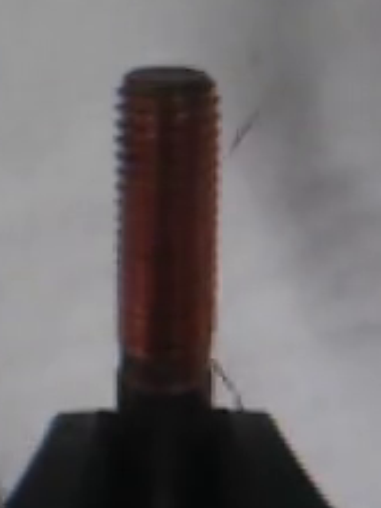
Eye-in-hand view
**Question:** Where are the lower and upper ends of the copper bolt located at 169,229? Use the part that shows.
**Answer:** 166,394 and 171,67

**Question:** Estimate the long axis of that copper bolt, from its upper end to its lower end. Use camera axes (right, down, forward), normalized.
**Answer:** x=-0.02, y=0.98, z=0.21

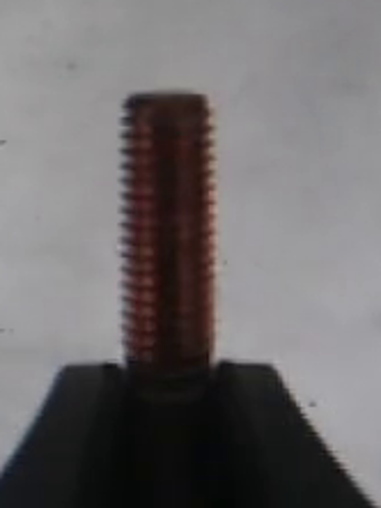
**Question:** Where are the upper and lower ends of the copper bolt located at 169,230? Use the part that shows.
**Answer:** 172,92 and 165,371

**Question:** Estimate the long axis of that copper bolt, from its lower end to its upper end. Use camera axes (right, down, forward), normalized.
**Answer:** x=0.03, y=-0.99, z=-0.12

